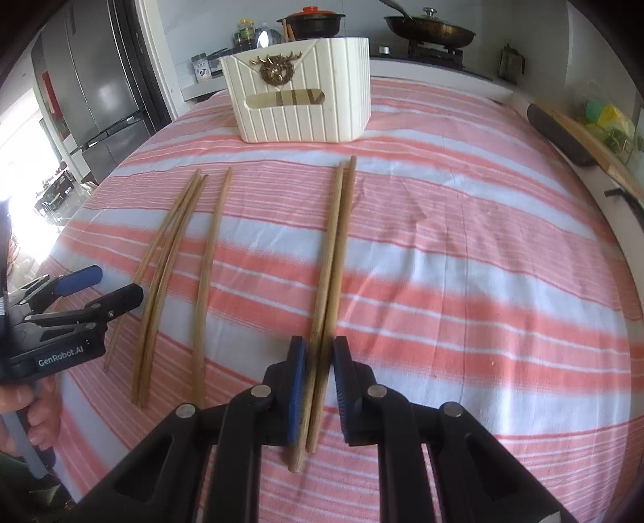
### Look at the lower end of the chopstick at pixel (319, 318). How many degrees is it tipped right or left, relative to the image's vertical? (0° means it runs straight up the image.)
8 deg left.

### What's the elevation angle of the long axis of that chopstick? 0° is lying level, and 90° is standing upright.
0 deg.

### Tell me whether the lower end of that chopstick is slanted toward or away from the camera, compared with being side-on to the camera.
Toward the camera.

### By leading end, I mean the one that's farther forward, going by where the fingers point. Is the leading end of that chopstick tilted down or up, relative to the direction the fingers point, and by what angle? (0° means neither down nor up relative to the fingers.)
43 deg up.

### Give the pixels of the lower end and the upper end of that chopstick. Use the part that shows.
(295, 472) and (340, 163)

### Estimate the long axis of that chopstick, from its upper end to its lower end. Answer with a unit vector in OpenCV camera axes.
[-0.12, 0.80, -0.59]

